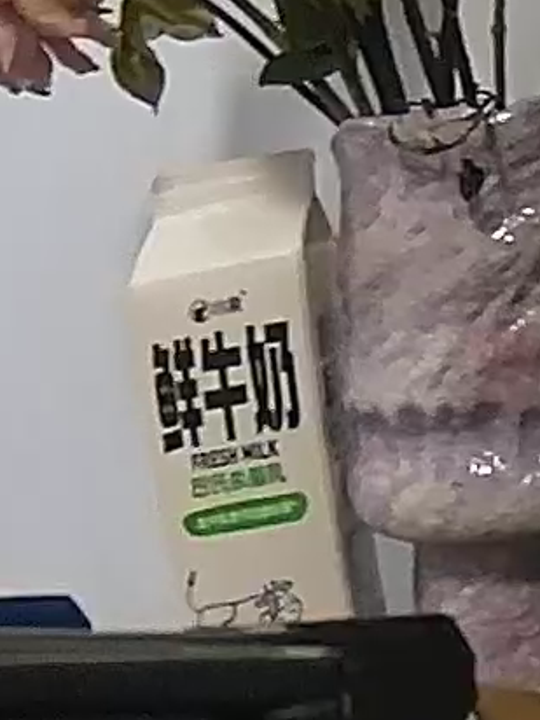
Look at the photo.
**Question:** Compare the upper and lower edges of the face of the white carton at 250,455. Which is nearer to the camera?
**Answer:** Upper.

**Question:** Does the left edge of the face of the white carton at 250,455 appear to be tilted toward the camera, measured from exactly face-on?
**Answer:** No.

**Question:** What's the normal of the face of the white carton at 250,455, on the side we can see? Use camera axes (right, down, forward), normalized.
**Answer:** (-0.24, 0.11, -0.96)

